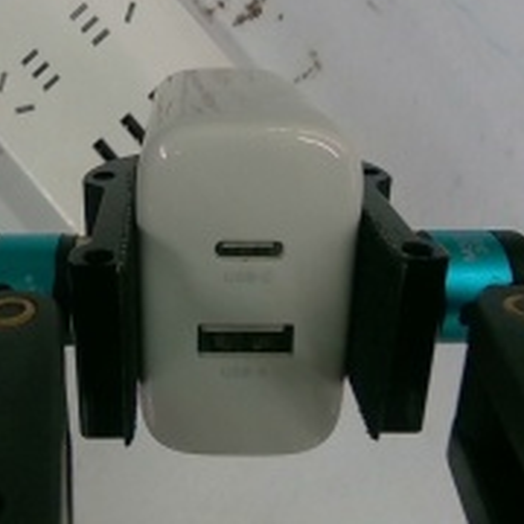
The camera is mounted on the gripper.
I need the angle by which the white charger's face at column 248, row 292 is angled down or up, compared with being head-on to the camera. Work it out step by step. Normal (right, down, forward): [0.15, 0.41, -0.90]
Result: 27° down.
